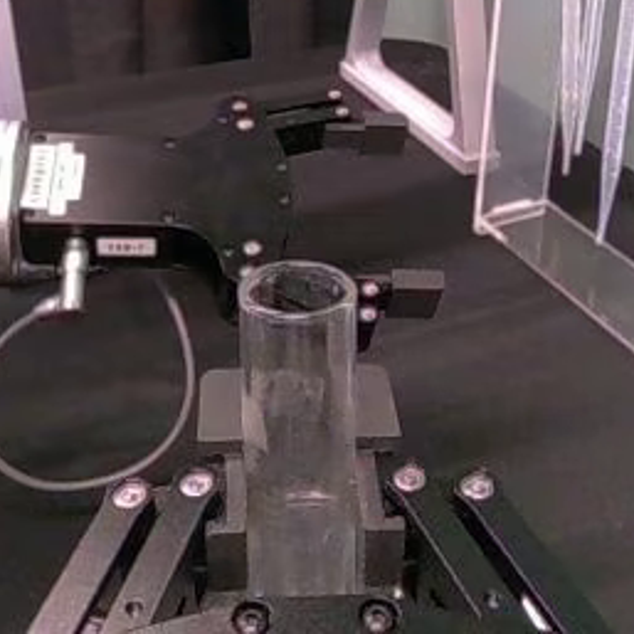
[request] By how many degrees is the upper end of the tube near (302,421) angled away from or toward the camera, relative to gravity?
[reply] Away by 21°.
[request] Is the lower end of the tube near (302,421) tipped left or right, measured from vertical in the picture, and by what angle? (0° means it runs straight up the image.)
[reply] 0°.
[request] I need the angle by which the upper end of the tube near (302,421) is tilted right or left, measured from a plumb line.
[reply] Left by 1°.
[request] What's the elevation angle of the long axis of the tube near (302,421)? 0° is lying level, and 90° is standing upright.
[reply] 69°.
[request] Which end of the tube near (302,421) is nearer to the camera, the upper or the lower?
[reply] Upper.
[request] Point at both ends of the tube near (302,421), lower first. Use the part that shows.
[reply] (303,597) and (301,262)
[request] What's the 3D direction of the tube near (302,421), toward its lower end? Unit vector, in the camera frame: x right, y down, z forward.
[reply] x=0.00, y=0.96, z=0.28
